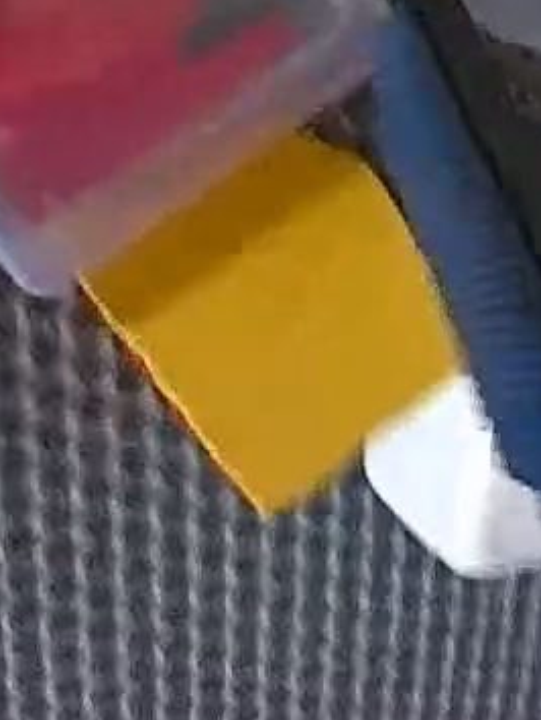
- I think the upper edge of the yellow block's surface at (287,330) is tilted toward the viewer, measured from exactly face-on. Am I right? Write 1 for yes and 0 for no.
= 1
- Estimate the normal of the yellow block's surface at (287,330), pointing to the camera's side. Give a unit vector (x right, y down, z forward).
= [0.32, 0.42, -0.85]
